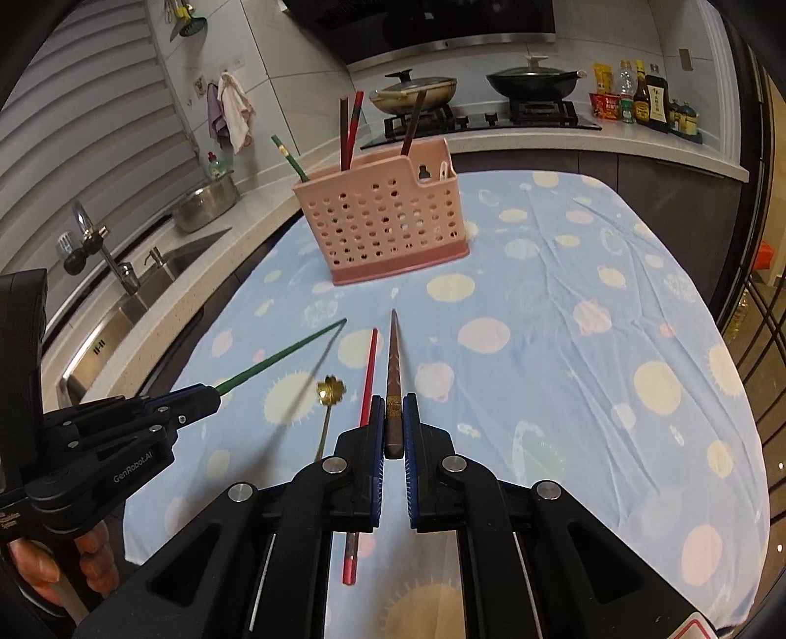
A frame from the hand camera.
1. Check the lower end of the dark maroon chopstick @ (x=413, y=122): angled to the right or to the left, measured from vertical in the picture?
To the left.
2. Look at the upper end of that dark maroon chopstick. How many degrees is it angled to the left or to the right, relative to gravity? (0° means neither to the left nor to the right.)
28° to the right.
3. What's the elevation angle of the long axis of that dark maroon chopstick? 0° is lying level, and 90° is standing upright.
62°.
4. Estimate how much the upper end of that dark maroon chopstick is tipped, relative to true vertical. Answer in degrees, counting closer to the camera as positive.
-3
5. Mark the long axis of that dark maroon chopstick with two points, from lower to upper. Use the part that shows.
(x=404, y=155) and (x=422, y=90)
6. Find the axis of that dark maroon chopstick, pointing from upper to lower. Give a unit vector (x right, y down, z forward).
x=-0.23, y=0.73, z=0.64
